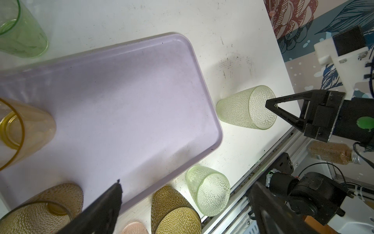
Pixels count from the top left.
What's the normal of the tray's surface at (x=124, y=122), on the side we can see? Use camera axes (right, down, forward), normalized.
x=0.38, y=-0.01, z=-0.93

